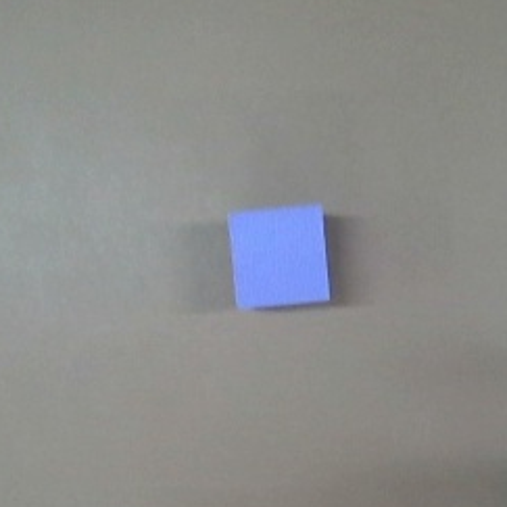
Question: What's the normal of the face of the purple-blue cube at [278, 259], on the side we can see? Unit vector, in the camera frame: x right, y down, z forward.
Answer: (-0.06, -0.02, -1.00)

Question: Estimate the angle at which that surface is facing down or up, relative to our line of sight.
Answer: 1 deg up.

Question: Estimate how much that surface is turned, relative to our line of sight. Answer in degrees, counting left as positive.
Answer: 2

